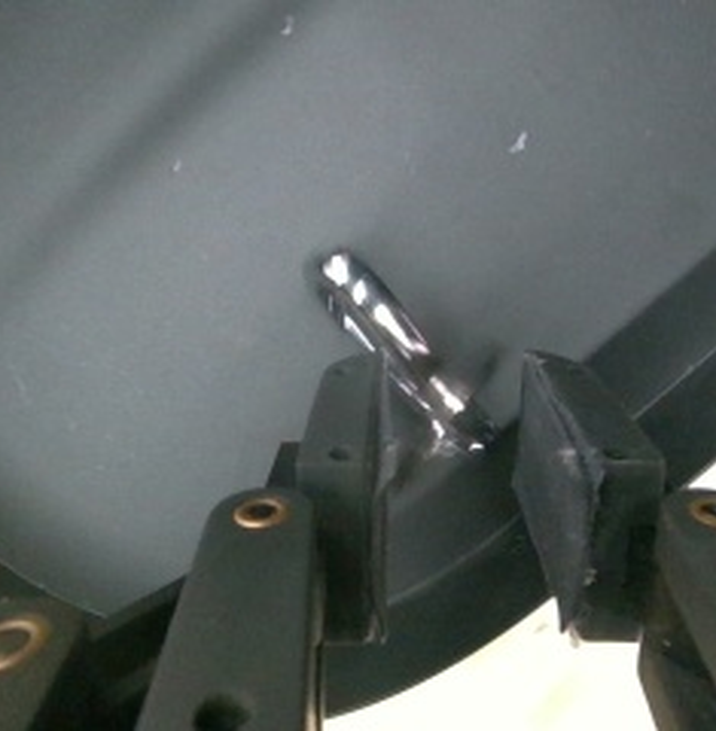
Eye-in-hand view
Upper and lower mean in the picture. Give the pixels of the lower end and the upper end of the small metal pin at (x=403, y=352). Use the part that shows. (x=480, y=449) and (x=325, y=256)
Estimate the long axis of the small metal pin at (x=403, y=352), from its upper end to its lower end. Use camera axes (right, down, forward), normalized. [0.63, 0.77, 0.05]
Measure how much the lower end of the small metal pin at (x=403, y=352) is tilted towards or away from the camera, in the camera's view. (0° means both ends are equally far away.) away by 5 degrees
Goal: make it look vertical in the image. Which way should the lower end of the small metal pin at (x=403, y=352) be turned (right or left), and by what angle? turn it left by 39 degrees
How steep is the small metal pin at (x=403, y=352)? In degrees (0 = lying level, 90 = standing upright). 1 degree
